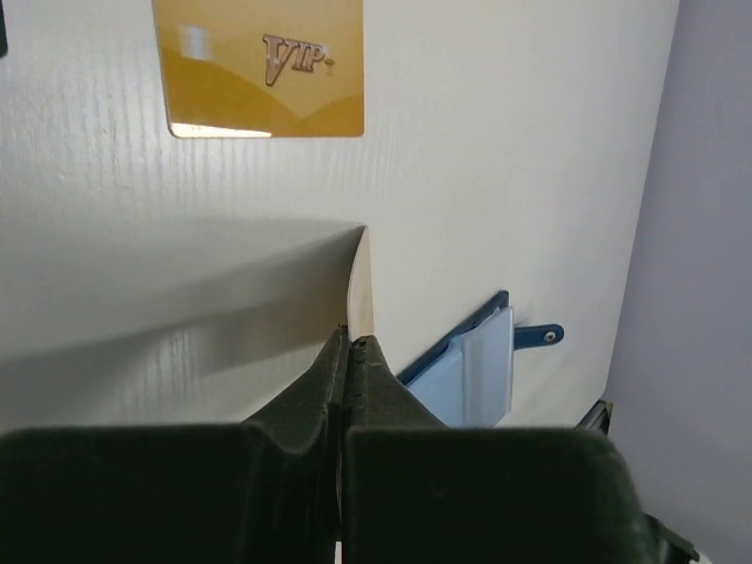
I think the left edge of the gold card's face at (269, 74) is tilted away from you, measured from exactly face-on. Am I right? No
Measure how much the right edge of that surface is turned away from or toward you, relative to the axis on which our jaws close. 51° away
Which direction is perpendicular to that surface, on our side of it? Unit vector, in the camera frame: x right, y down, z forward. x=0.77, y=0.18, z=-0.61
